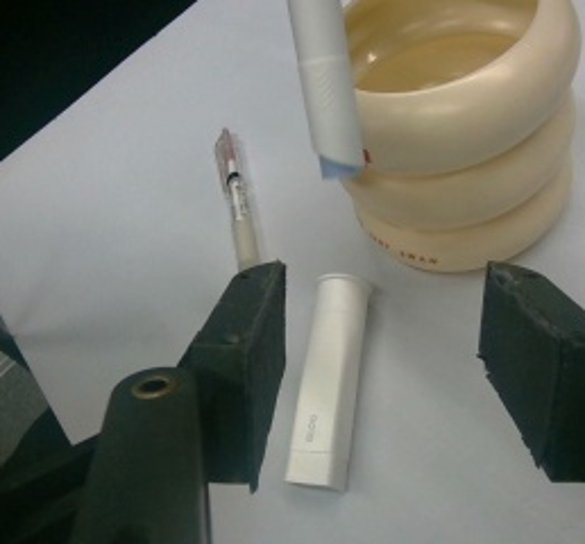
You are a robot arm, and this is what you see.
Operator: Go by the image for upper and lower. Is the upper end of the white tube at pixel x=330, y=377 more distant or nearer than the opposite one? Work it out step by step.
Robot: Ends: upper x=344, y=275; lower x=315, y=486
Axis, lower to upper (right, down, forward): (0.17, -0.86, 0.47)
Result: More distant.
